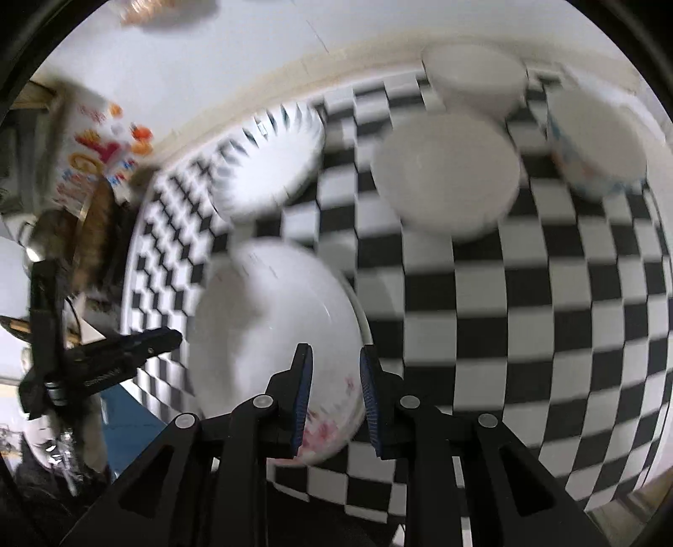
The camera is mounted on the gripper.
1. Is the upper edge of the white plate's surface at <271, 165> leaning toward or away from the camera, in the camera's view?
Away
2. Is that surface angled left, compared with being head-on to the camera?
Yes
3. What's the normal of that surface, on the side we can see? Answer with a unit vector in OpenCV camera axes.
x=-0.39, y=-0.22, z=-0.89
